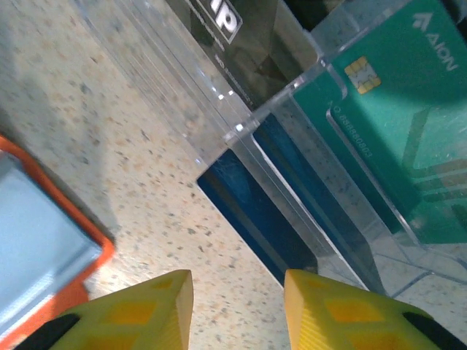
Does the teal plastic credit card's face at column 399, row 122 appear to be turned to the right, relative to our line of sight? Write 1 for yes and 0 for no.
0
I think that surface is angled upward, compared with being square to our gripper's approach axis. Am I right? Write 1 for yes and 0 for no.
0
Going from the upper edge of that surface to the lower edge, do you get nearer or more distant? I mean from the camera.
more distant
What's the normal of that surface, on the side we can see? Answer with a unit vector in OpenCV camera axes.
(-0.62, 0.60, -0.51)
